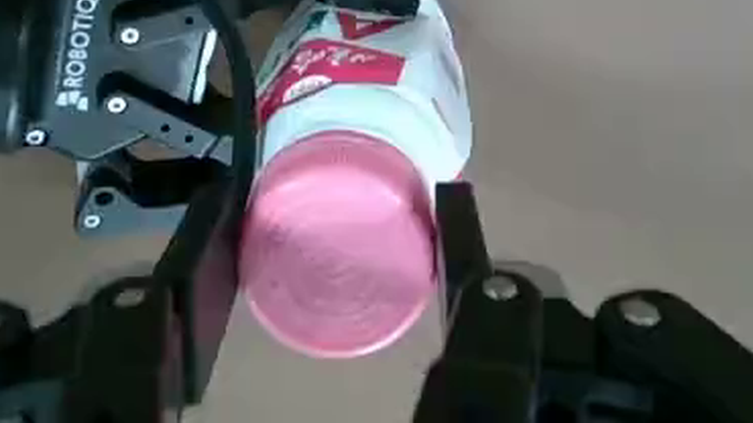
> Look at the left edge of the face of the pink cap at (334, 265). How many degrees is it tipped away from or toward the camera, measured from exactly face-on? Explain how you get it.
Normal (right, down, forward): [-0.02, 0.28, -0.96]
Result: 5 degrees away
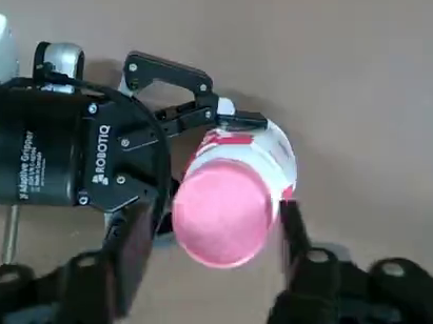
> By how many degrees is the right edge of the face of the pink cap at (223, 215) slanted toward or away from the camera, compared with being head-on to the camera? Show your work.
Normal (right, down, forward): [-0.11, 0.05, -0.99]
Result: 5 degrees toward
